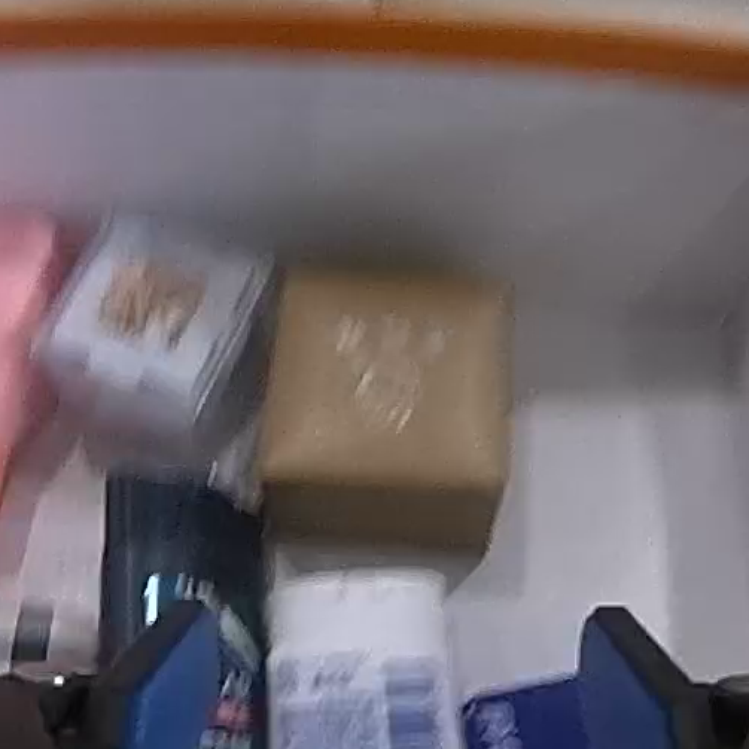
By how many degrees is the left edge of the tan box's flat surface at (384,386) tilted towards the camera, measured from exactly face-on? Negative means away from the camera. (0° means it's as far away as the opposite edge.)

2

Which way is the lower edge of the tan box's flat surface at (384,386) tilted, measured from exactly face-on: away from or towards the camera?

towards

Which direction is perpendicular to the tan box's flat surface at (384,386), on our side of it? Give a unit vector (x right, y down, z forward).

[0.03, -0.46, -0.89]

